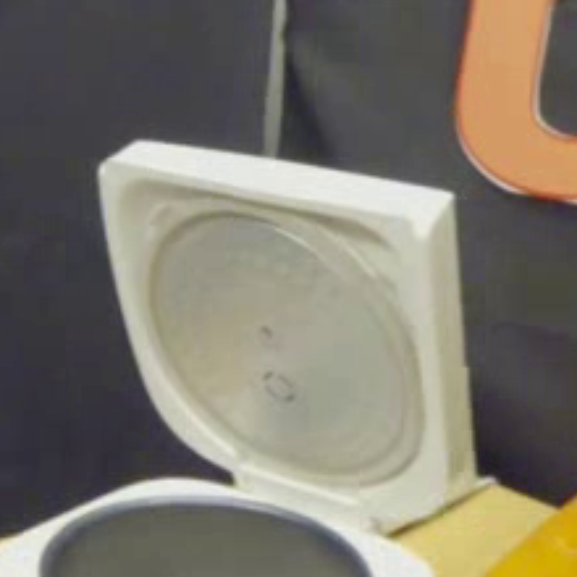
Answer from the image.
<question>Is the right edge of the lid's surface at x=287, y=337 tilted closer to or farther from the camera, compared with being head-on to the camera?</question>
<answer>Closer to the camera</answer>
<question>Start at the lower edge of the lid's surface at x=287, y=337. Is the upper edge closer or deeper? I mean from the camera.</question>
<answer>Closer</answer>
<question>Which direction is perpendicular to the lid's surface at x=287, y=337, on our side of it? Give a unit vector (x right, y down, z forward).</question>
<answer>(-0.58, 0.31, -0.75)</answer>
